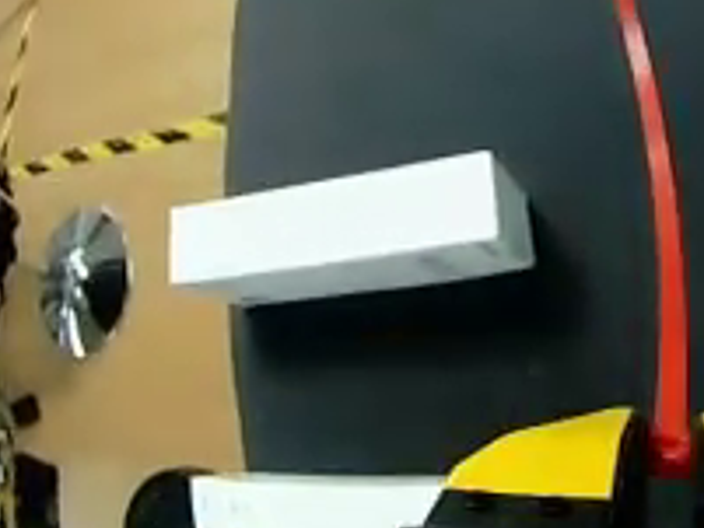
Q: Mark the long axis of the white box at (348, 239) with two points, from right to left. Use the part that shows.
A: (527, 213) and (170, 260)
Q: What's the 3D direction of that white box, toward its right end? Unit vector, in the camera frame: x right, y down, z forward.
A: x=0.91, y=-0.13, z=-0.40
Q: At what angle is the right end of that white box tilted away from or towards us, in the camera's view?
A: 25° towards us
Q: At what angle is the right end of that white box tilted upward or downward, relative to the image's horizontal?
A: 8° upward
